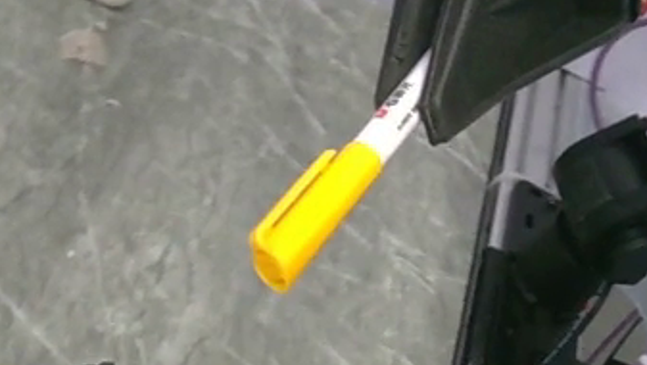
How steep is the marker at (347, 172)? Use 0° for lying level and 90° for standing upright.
12°

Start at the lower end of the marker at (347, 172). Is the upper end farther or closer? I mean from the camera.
farther

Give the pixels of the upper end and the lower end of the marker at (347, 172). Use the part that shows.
(441, 67) and (256, 274)

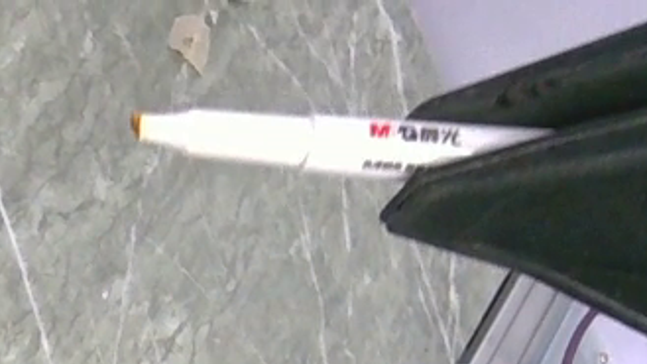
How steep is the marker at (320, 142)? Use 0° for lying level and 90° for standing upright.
37°

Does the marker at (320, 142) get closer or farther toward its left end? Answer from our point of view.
closer

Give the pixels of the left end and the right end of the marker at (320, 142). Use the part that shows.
(129, 133) and (543, 152)

